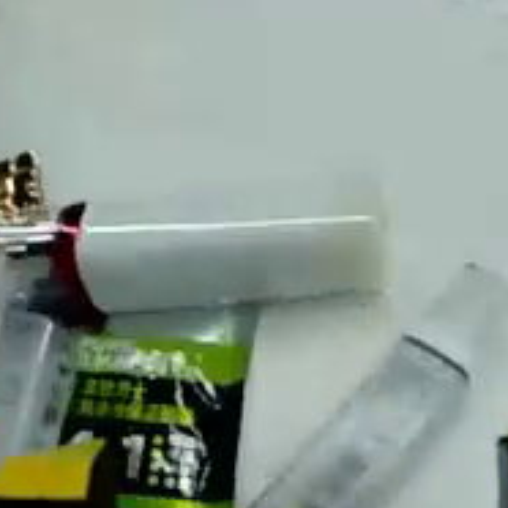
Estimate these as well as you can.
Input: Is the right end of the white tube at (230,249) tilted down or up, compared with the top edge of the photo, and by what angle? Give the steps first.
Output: Ends: right (384,236); left (75,259)
Result: 4° up
